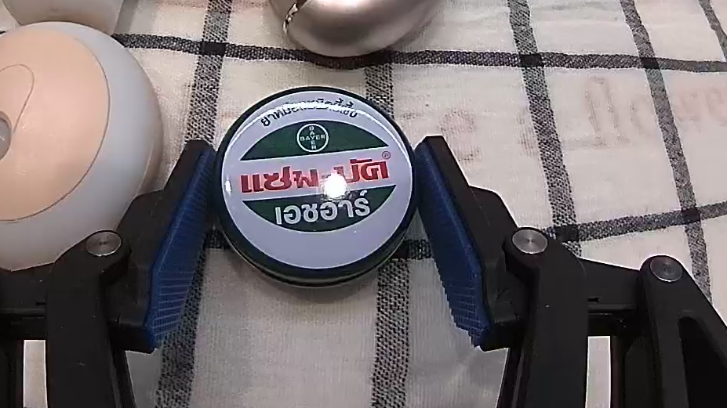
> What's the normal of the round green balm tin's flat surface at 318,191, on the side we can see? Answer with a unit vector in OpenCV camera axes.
(0.10, -0.25, -0.96)
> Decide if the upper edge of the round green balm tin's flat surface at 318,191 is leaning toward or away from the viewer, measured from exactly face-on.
away from the viewer
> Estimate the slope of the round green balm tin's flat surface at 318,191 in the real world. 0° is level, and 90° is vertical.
1°
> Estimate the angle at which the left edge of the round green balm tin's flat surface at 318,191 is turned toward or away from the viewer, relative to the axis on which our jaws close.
0°
